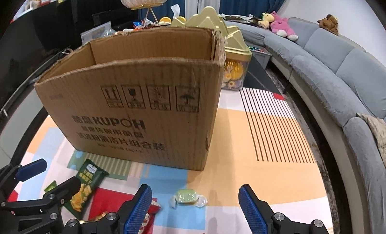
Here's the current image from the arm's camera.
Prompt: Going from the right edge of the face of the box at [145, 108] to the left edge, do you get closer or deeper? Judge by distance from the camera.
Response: deeper

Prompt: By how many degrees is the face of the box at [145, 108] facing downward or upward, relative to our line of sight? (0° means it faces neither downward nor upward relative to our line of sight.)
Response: 44 deg down

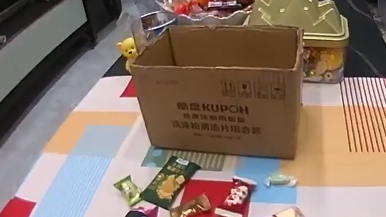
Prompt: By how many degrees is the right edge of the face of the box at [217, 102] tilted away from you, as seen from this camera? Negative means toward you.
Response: -19

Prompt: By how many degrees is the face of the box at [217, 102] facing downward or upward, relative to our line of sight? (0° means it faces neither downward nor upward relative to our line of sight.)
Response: 38 deg down

